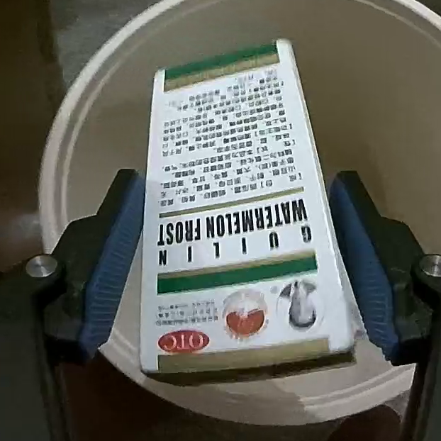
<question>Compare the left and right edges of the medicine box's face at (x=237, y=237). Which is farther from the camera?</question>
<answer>Left</answer>
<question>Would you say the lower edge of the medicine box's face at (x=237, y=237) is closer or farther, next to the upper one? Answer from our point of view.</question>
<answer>Closer</answer>
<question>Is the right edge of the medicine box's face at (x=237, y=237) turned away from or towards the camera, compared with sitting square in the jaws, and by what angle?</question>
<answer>16 degrees towards</answer>
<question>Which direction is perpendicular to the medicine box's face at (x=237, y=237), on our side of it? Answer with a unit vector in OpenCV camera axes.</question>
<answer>(-0.29, -0.39, -0.88)</answer>
